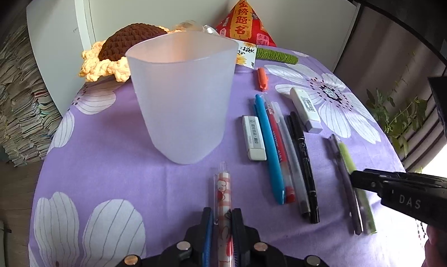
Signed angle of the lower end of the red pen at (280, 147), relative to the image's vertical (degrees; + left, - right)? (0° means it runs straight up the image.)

-14

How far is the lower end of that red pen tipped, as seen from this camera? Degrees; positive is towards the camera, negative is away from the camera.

36

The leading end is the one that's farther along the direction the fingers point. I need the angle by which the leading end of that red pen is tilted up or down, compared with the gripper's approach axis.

47° up.

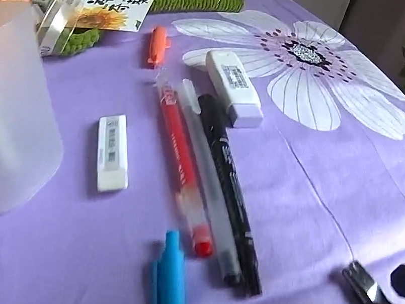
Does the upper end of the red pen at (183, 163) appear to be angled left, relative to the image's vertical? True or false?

True.

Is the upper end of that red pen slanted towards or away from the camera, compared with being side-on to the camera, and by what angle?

43° away.

